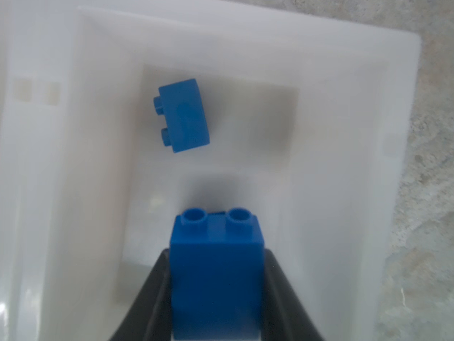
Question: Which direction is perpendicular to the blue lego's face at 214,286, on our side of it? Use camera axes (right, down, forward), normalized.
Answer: [0.09, 0.24, -0.97]

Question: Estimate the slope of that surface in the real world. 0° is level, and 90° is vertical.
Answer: 3°

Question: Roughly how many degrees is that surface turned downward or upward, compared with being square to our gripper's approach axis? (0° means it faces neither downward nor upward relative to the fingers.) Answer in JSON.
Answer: {"direction": "up", "degrees": 22}

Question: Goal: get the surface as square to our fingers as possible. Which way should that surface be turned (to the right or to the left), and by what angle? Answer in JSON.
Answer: {"turn": "left", "degrees": 2}

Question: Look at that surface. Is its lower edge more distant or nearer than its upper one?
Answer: more distant

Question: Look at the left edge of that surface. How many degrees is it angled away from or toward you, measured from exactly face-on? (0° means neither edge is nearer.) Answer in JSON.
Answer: {"direction": "toward", "degrees": 3}

